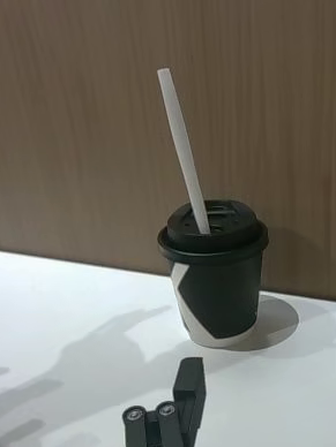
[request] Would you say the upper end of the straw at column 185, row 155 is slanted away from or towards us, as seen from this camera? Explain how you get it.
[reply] Ends: upper column 162, row 68; lower column 205, row 234
Axis, lower to upper (right, down, forward): (-0.26, -0.89, -0.38)
Result: Towards.
